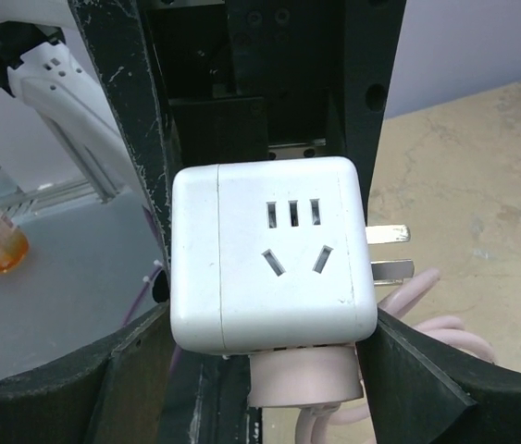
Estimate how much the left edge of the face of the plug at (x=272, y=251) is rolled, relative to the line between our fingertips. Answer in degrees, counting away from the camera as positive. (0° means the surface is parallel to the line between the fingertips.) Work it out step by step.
Normal (right, down, forward): x=-0.04, y=-0.35, z=-0.93
Line between the fingertips: x=1.00, y=0.00, z=-0.02
Result: 1

